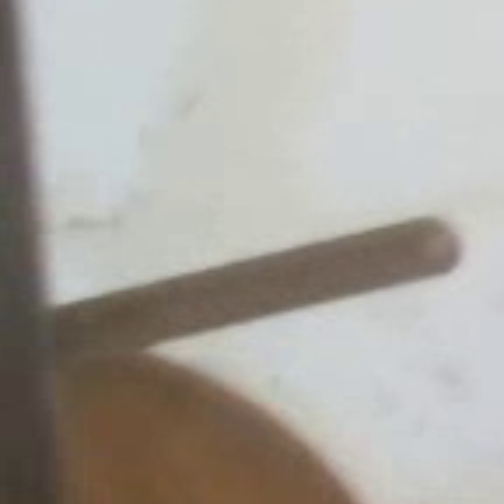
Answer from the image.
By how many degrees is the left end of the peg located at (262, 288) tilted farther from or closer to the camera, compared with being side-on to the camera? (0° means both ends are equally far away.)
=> Farther by 22 degrees
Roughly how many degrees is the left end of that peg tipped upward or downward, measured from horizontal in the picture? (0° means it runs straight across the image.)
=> Down by 14 degrees
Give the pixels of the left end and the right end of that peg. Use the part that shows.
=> (52, 339) and (460, 239)
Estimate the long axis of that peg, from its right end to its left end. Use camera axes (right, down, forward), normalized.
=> [-0.89, 0.26, 0.36]
